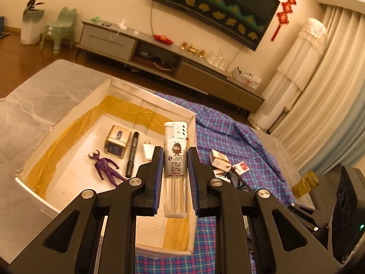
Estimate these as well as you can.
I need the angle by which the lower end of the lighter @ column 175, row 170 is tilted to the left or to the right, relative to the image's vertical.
1° right
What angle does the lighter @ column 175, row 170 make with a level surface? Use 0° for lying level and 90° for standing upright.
33°
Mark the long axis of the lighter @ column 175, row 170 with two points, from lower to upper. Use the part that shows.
column 176, row 217 and column 175, row 121
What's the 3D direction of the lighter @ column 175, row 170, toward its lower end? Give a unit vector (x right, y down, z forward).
x=0.03, y=0.98, z=-0.18
